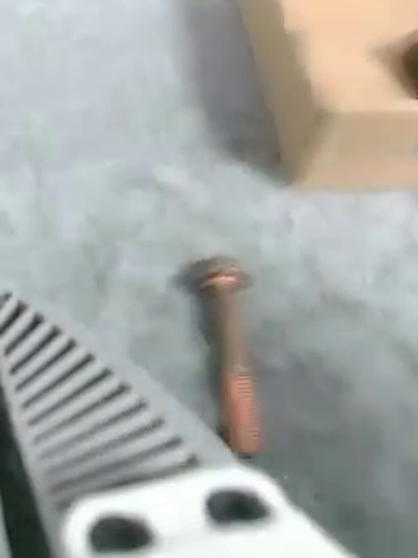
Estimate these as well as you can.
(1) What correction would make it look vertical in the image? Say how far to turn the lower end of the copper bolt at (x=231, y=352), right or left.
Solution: Turn it 7 degrees left
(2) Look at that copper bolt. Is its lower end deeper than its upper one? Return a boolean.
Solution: False
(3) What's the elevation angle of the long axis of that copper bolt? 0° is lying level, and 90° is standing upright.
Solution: 3 degrees
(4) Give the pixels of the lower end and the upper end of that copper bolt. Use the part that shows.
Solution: (x=243, y=453) and (x=219, y=257)
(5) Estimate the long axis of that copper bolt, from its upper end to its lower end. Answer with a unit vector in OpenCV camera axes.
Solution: (0.06, 0.82, -0.56)
